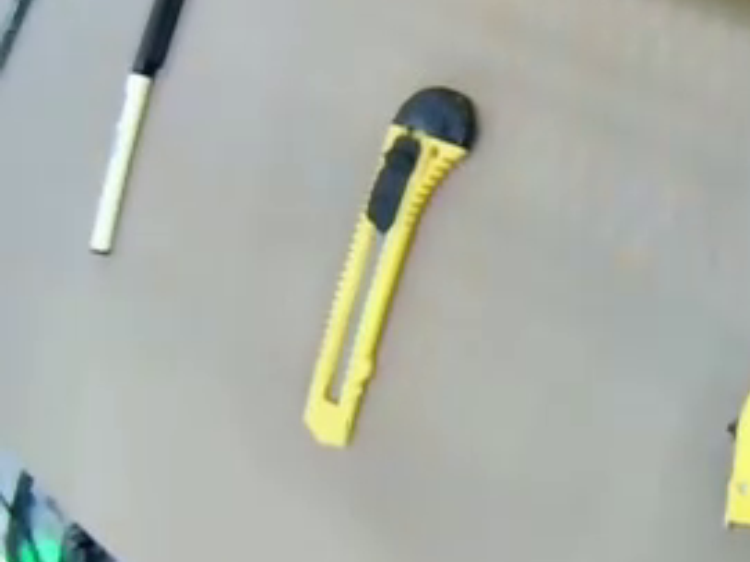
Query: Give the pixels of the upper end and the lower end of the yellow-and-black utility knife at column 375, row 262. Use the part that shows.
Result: column 442, row 86 and column 320, row 442
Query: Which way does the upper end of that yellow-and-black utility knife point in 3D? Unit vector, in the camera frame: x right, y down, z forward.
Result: (0.32, -0.93, -0.20)
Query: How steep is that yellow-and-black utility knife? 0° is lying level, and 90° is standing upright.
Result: 2°.
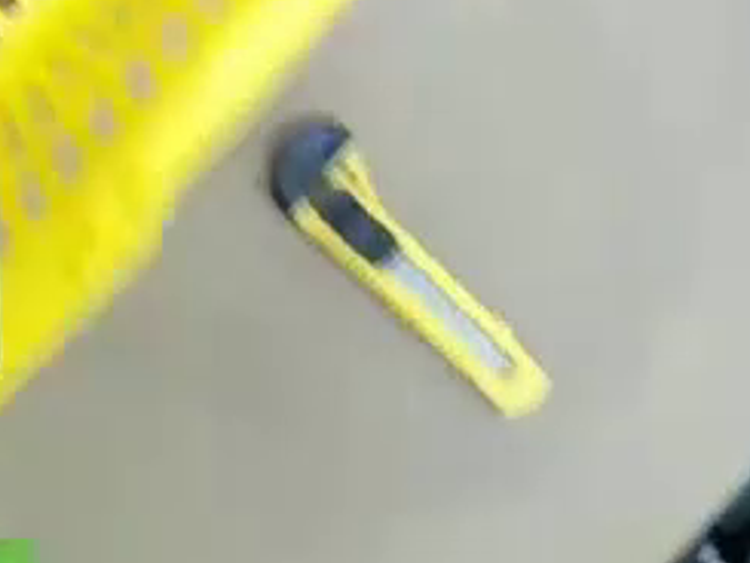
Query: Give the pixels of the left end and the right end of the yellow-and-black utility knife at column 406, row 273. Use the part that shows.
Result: column 271, row 145 and column 535, row 407
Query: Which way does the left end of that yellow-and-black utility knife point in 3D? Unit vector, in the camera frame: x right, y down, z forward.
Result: (-0.66, -0.62, -0.42)
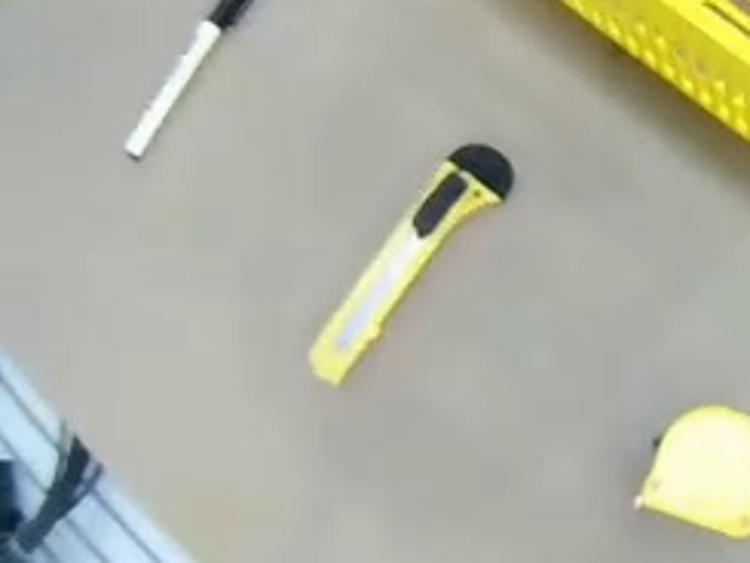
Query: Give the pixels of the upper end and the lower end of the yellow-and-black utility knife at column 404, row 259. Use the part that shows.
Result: column 492, row 147 and column 318, row 374
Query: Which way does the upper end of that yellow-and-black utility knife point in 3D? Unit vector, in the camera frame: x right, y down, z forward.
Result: (0.61, -0.79, -0.06)
